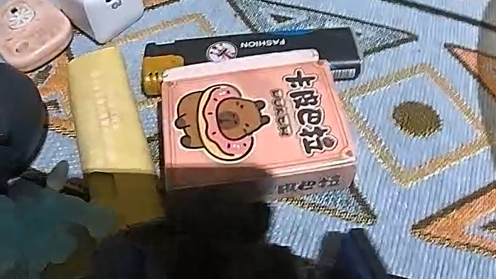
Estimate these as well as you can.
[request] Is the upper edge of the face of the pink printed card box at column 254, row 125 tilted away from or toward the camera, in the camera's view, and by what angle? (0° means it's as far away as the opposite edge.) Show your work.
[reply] Normal (right, down, forward): x=-0.04, y=-0.53, z=-0.85
Result: away by 34 degrees
